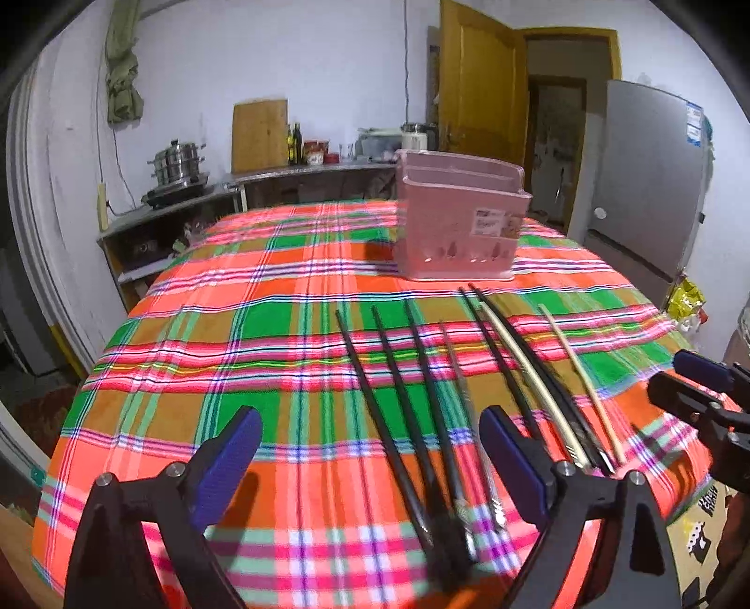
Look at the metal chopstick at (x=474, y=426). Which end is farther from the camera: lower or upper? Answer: the upper end
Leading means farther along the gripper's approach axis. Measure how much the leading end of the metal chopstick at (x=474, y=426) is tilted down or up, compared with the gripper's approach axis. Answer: 23 deg up
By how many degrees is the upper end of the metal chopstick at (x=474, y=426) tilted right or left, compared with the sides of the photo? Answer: 16 deg left
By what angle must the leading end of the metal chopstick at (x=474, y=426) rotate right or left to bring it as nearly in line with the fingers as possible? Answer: turn it 1 deg right
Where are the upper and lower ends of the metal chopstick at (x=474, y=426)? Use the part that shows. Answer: (x=440, y=320) and (x=499, y=532)
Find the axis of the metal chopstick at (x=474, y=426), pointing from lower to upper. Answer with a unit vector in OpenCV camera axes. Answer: [-0.03, -0.55, 0.83]
